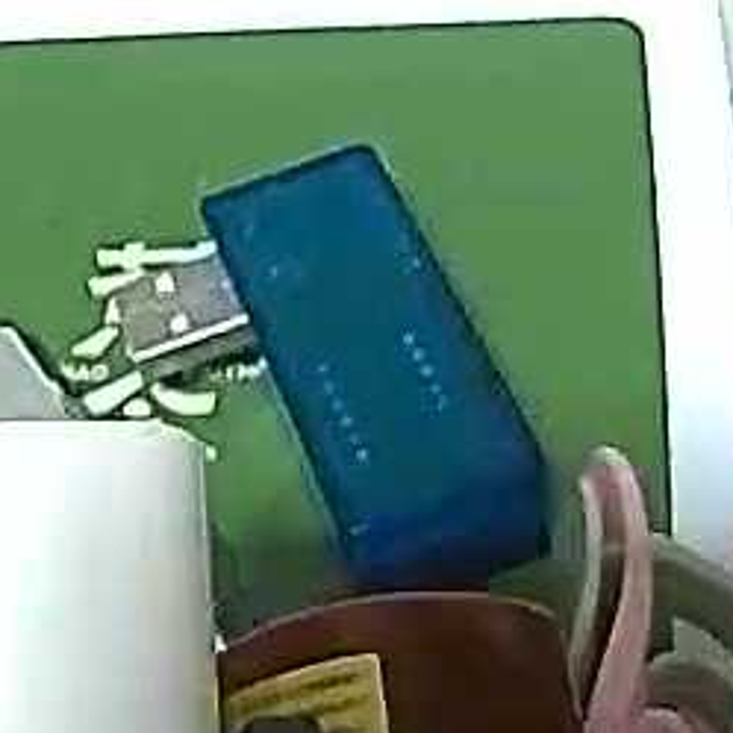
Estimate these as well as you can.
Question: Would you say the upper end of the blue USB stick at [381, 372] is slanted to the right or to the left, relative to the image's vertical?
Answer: left

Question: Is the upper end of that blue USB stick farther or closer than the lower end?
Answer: farther

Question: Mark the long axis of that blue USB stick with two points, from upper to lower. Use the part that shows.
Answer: [281, 158] and [478, 588]

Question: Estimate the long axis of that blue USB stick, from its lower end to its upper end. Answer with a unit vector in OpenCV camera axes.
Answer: [-0.32, -0.71, 0.63]

